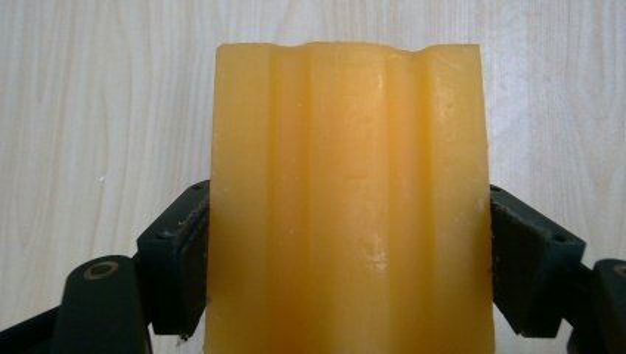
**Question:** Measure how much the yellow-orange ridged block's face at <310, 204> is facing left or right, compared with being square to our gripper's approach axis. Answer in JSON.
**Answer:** {"direction": "left", "degrees": 5}

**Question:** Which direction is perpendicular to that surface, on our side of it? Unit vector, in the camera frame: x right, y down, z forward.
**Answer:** x=-0.09, y=-0.06, z=-0.99

